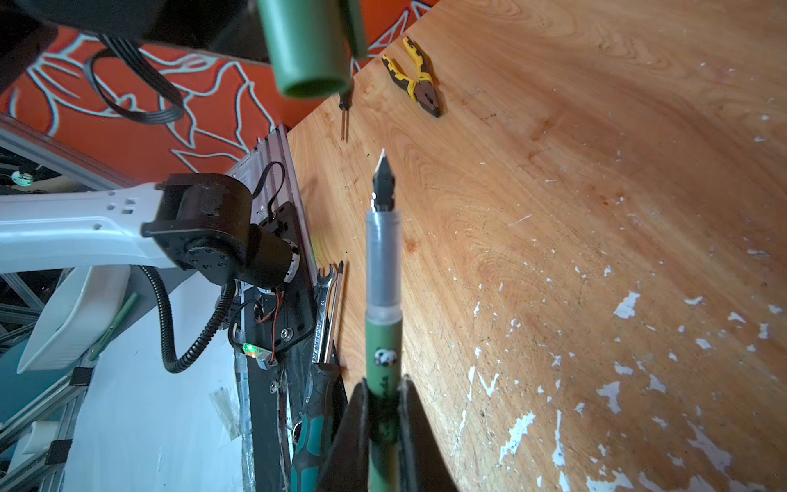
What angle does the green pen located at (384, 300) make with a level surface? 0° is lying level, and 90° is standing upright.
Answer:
31 degrees
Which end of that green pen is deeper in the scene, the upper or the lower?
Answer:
The lower end
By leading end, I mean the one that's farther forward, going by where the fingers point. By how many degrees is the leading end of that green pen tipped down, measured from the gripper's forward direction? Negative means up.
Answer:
-70
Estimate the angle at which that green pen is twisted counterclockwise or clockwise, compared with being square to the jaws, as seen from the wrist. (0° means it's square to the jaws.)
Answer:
0 degrees
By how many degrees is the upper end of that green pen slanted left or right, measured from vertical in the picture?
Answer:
0 degrees
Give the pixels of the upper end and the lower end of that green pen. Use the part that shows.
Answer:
(384, 149) and (383, 491)
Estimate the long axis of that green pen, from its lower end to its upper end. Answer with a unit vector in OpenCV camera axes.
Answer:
(0.01, -0.99, -0.15)
